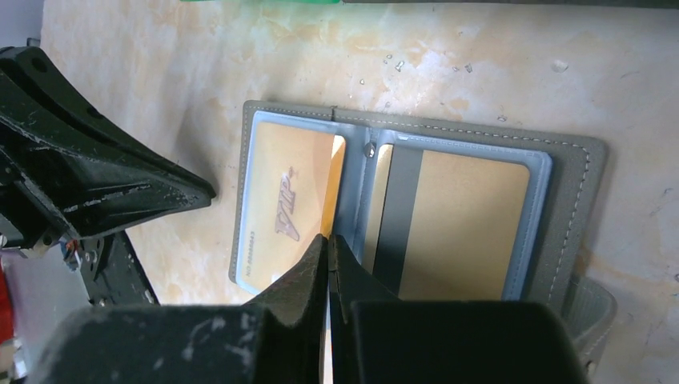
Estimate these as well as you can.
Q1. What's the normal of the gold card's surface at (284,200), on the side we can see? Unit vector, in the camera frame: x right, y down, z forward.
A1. x=-0.58, y=0.06, z=-0.81

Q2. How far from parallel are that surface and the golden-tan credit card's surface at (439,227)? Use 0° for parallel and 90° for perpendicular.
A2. 3°

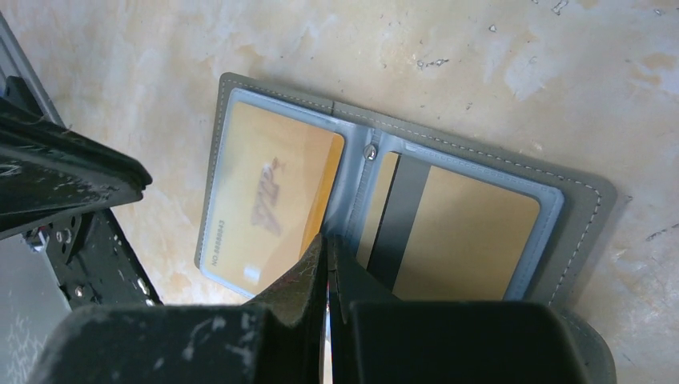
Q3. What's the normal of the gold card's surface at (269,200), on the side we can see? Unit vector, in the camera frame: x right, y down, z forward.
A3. x=-0.47, y=0.14, z=-0.87

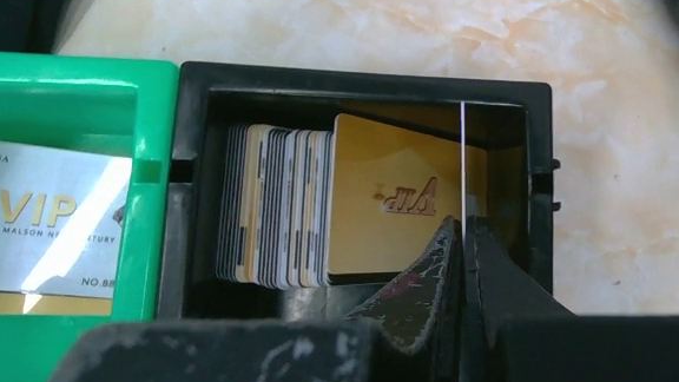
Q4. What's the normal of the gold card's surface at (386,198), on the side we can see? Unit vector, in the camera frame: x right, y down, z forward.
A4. x=0.41, y=-0.05, z=-0.91

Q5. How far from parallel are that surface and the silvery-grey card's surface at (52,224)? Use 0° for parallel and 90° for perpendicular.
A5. 31°

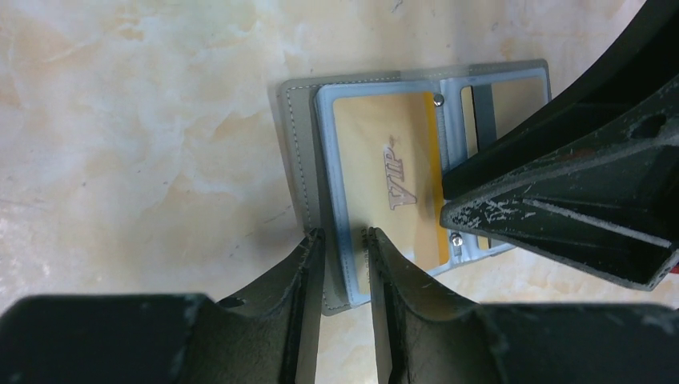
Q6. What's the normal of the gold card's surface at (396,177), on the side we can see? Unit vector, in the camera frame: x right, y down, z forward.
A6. x=0.38, y=0.06, z=-0.92

